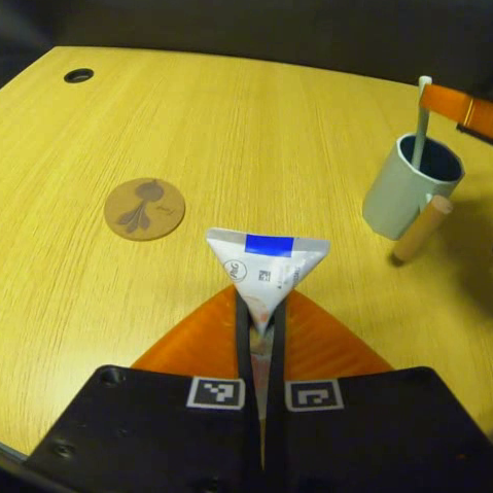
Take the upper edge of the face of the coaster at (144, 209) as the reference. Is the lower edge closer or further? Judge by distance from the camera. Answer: Closer
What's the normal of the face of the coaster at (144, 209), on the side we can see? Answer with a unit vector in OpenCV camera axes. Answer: (0.13, -0.48, -0.87)
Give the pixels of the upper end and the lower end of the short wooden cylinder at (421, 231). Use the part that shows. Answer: (446, 197) and (394, 263)
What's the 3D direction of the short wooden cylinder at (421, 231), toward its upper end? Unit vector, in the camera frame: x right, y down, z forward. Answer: (0.06, -0.53, -0.84)
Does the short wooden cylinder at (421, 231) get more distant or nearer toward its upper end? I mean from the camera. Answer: Nearer
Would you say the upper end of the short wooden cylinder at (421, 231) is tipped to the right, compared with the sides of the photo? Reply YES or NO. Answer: YES
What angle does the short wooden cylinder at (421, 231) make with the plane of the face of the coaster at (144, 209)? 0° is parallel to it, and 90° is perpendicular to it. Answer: 85°
